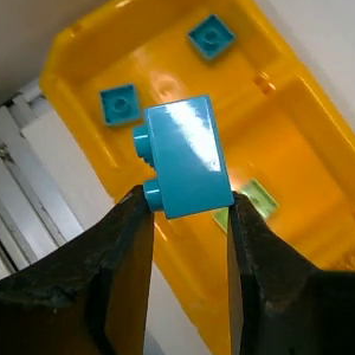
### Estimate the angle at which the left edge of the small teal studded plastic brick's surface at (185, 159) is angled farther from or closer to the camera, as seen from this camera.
3° farther

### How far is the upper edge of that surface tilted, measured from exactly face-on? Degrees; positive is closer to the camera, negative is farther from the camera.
-5

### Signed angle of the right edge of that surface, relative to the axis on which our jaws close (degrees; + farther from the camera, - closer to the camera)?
0

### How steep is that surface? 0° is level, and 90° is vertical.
5°

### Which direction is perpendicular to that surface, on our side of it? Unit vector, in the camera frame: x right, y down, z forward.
x=-0.08, y=-0.04, z=-1.00

